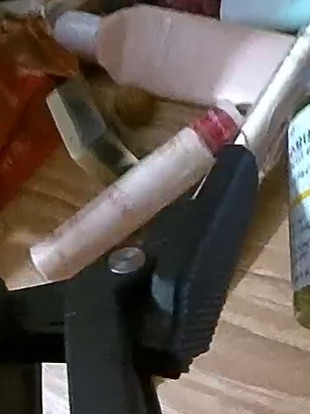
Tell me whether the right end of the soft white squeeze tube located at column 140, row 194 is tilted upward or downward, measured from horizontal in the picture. Up
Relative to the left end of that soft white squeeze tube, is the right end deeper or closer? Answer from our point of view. Closer
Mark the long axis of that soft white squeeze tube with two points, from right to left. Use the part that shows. column 240, row 113 and column 42, row 275
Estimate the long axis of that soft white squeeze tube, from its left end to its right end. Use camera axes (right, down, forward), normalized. (0.76, -0.62, -0.19)
